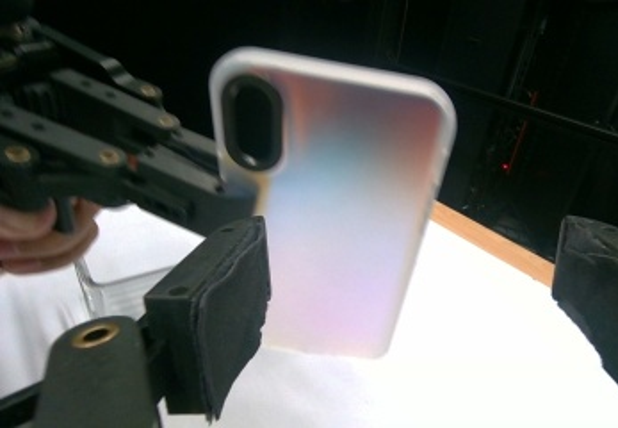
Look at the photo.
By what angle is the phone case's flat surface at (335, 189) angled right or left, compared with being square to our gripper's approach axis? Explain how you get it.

Normal (right, down, forward): (-0.21, 0.54, -0.82)
Fingers: (0.16, -0.31, 0.94)
Result: Left by 4 degrees.

